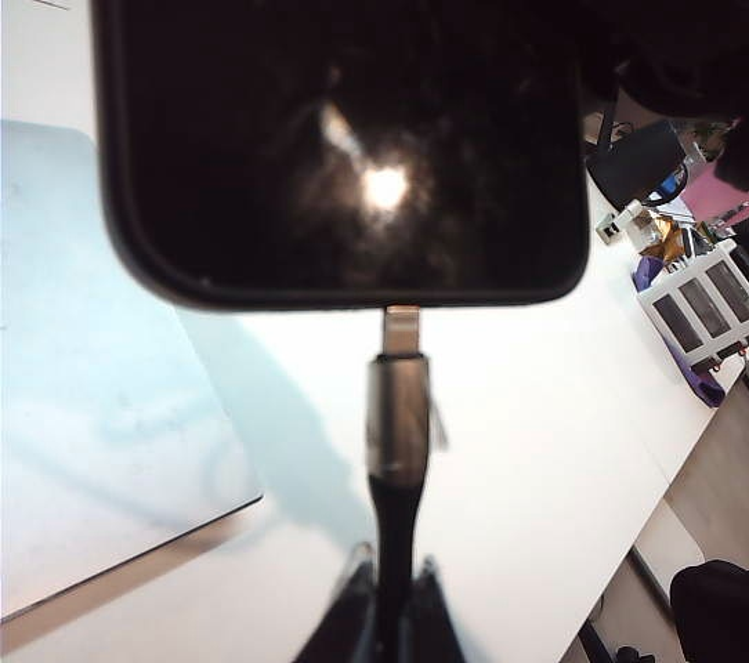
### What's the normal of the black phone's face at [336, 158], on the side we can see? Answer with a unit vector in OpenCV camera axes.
[0.44, -0.07, -0.89]

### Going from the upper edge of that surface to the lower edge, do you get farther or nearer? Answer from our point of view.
Nearer.

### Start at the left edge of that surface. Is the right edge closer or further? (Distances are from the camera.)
Further.

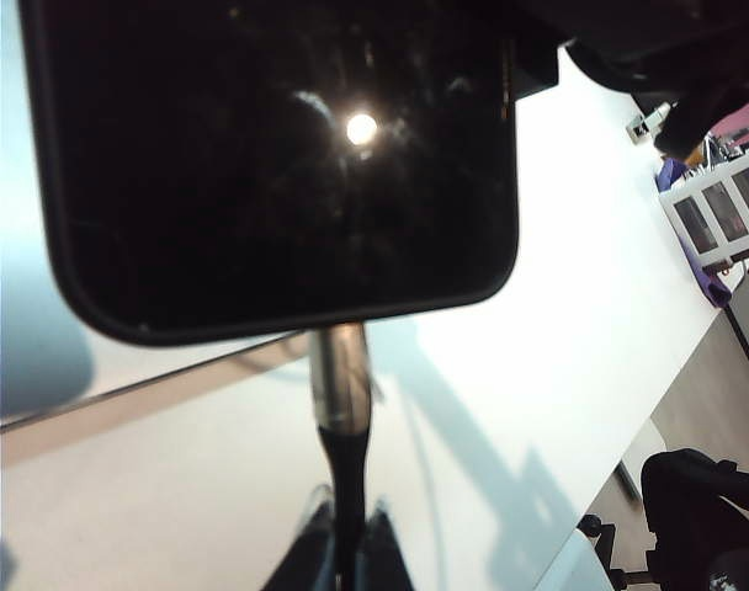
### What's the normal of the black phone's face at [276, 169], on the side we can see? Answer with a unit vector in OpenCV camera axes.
[0.46, 0.08, -0.88]

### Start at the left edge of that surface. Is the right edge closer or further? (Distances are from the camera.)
Further.

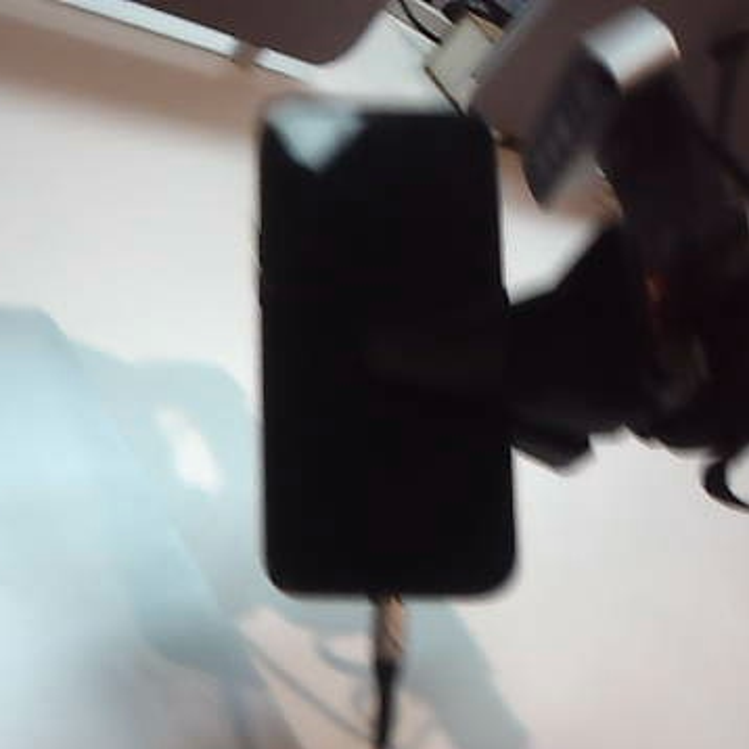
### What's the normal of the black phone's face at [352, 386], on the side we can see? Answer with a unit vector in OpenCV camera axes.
[0.11, -0.29, -0.95]

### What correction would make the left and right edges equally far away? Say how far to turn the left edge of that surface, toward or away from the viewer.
Turn it away from the viewer by 5 degrees.

